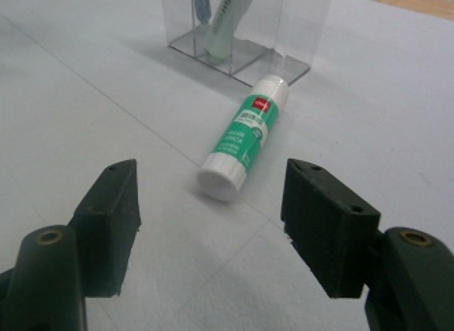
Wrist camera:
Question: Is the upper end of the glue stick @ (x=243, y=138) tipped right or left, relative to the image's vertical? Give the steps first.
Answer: Ends: upper (x=277, y=77); lower (x=210, y=196)
Result: right

